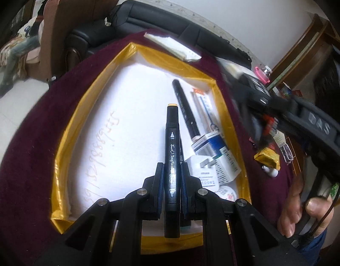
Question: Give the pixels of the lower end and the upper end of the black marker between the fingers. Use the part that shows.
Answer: (172, 237) and (172, 103)

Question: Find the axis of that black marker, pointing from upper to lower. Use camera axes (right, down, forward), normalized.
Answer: x=-0.01, y=0.86, z=-0.50

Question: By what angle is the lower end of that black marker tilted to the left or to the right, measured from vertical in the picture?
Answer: 0°

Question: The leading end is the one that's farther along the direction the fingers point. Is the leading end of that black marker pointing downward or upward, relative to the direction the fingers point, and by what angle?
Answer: 45° upward

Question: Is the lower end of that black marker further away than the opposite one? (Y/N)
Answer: N

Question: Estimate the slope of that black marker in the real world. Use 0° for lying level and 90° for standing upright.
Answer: 4°

